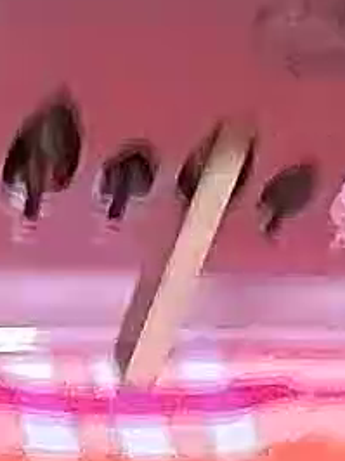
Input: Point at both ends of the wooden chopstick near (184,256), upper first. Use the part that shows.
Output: (244,127) and (126,385)
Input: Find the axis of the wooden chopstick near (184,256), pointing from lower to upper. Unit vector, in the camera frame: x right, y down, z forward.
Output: x=0.38, y=-0.87, z=-0.32
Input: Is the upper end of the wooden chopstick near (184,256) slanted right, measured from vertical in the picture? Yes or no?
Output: Yes
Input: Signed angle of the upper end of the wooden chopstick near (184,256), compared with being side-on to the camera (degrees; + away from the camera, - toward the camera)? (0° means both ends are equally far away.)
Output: -20
